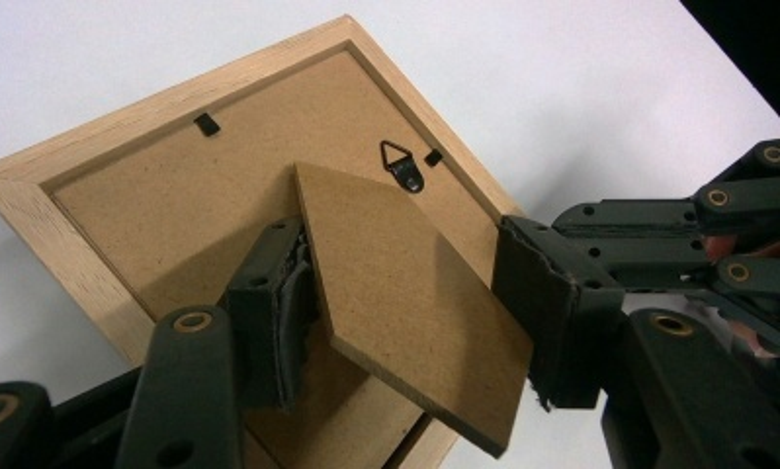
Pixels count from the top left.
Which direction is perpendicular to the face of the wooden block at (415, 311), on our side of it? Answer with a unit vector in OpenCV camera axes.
(0.35, -0.83, -0.44)
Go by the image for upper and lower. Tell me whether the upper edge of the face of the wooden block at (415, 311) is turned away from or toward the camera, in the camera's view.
Away
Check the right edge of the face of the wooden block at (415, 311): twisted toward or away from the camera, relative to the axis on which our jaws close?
Away
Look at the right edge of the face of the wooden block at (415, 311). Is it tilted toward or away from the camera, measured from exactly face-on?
Away
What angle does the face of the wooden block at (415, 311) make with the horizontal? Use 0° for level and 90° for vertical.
37 degrees
